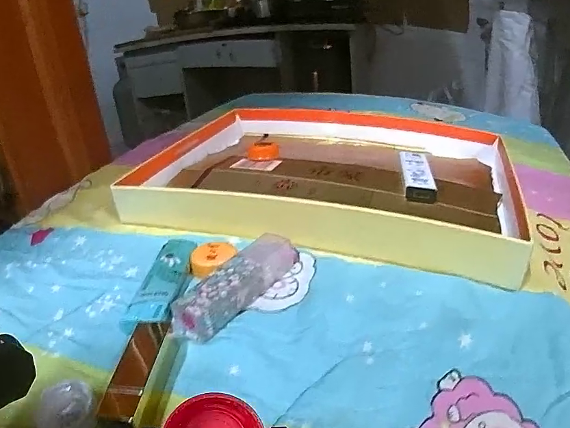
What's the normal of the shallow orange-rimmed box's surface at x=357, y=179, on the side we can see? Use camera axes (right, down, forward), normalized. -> (-0.04, -0.90, -0.43)
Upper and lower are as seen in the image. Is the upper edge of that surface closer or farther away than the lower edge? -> Farther away.
